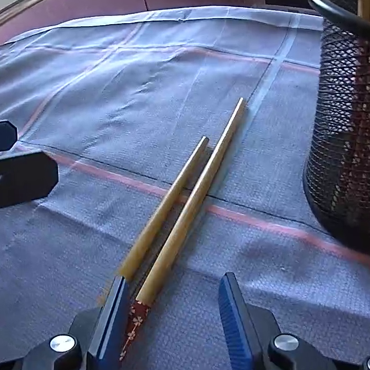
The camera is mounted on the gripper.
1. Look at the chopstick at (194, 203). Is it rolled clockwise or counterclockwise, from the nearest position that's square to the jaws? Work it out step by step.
Ends: upper (245, 99); lower (141, 306)
Axis, lower to upper (right, down, forward): x=0.39, y=-0.73, z=0.56
Fingers: x=-0.04, y=-0.19, z=0.98
Result: clockwise
